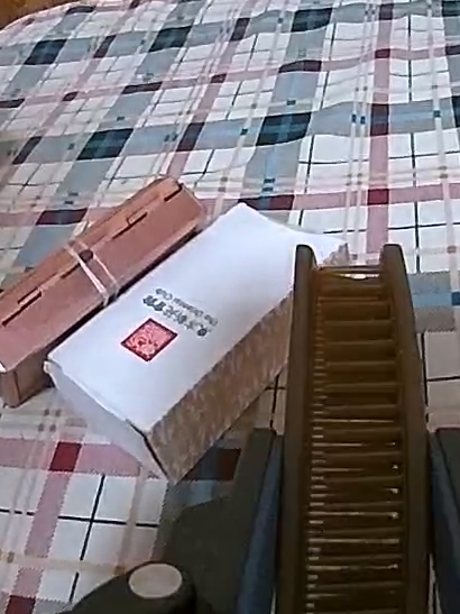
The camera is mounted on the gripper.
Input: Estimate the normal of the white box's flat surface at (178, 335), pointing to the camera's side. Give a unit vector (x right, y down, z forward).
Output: (-0.17, -0.67, -0.72)
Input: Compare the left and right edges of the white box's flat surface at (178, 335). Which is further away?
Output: left
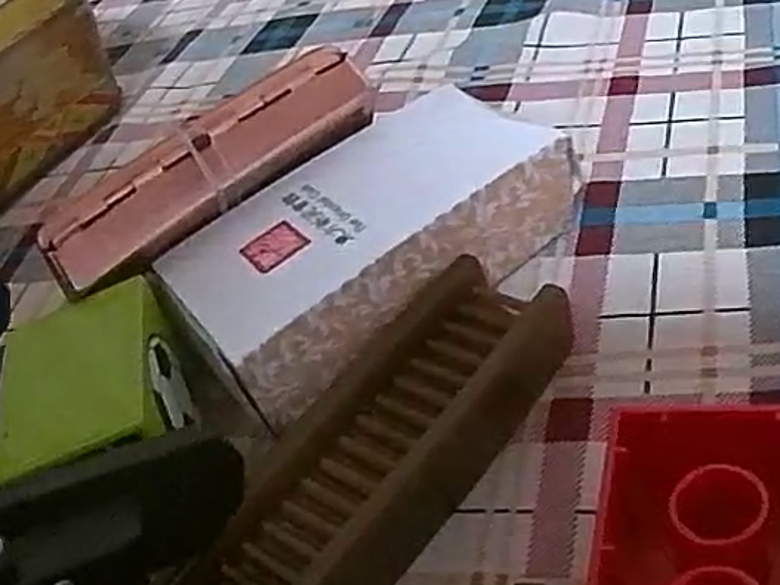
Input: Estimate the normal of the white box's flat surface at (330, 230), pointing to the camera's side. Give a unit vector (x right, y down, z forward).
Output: (-0.25, -0.70, -0.67)
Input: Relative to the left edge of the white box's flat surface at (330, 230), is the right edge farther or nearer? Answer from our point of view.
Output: nearer
